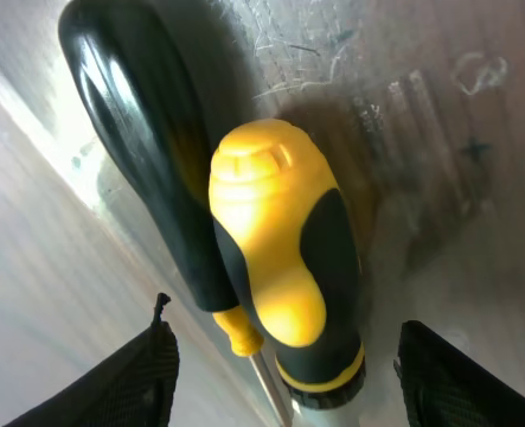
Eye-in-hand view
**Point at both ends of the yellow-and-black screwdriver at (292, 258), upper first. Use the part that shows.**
(249, 123) and (338, 406)

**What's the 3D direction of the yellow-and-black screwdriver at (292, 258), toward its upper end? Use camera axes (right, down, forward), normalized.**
(-0.30, -0.90, -0.33)

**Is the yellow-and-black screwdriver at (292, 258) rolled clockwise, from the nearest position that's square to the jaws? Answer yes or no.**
no

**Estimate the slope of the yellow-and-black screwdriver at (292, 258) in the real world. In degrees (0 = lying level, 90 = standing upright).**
6 deg

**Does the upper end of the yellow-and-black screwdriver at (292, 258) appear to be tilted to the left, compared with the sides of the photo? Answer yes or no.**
yes

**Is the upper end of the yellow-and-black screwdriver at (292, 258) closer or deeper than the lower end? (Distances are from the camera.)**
closer

